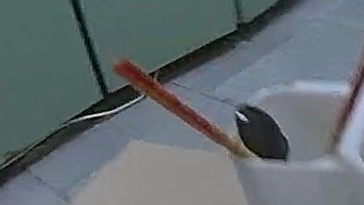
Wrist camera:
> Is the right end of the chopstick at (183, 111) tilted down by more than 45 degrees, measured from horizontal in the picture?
No.
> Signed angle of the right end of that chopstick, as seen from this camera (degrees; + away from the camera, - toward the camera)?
32
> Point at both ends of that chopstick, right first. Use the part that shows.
(252, 159) and (115, 62)
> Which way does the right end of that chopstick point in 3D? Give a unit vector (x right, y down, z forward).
[0.70, 0.50, 0.51]
